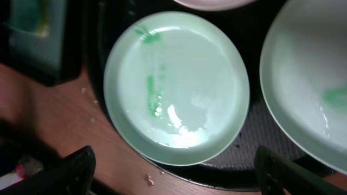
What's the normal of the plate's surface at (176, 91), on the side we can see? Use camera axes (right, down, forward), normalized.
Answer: [-0.37, 0.16, -0.92]
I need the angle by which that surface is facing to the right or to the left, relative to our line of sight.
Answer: 21° left
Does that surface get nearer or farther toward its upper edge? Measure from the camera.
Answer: nearer
